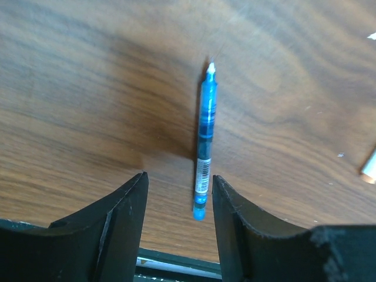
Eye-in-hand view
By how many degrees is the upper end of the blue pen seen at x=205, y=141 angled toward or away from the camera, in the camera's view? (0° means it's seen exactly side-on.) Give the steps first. Ends: upper x=211, y=61; lower x=198, y=220
Axis, lower to upper (right, down, forward): (0.04, -0.88, -0.47)
Result: toward by 31 deg
